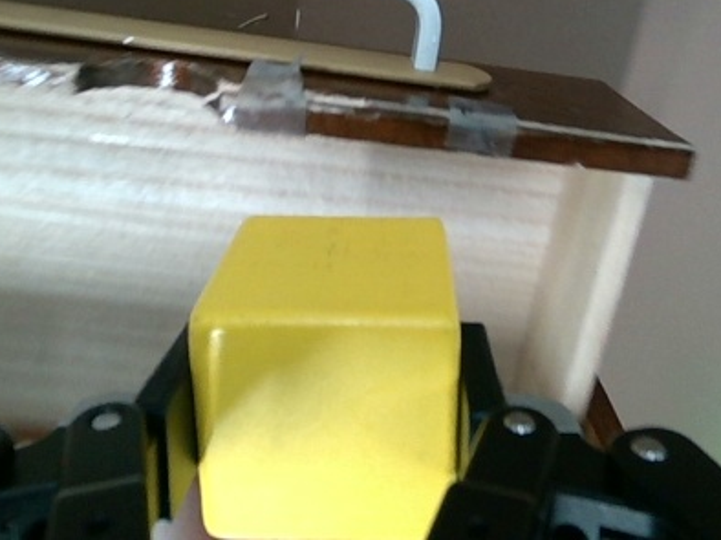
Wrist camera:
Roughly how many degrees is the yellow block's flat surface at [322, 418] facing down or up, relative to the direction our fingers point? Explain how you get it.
Normal (right, down, forward): x=-0.05, y=0.37, z=-0.93
Fingers: x=0.02, y=-0.34, z=0.94
Result: 2° down
